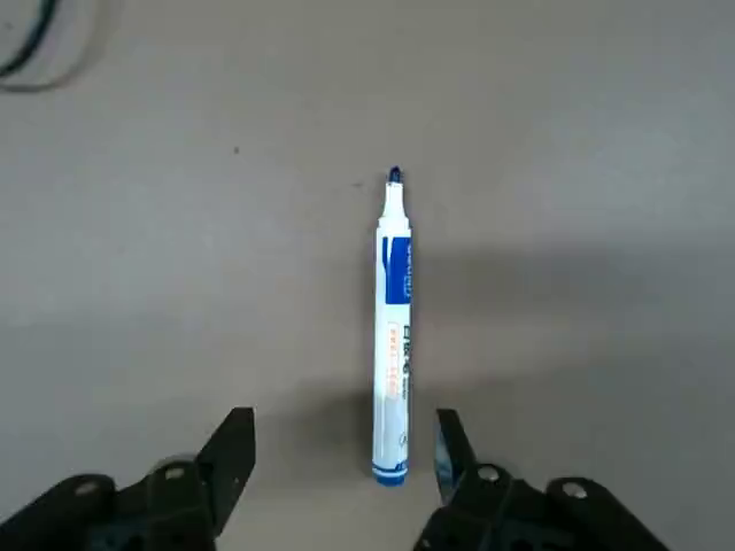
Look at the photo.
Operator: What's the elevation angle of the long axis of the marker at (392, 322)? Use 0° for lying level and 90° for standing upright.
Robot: 1°
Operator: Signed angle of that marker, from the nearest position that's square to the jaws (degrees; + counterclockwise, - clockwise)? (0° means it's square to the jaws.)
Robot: -1
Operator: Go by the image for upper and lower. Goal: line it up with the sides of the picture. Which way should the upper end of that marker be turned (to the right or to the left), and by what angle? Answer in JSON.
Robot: {"turn": "left", "degrees": 1}
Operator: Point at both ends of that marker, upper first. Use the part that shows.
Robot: (393, 167) and (390, 486)
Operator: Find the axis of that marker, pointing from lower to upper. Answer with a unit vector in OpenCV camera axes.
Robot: (0.01, -1.00, -0.01)
